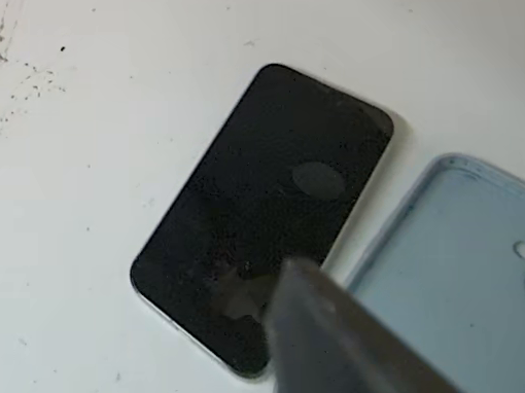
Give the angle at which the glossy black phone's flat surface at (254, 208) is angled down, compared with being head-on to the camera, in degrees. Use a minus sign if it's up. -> -25
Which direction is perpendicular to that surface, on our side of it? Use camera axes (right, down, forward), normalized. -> [-0.04, -0.43, -0.90]
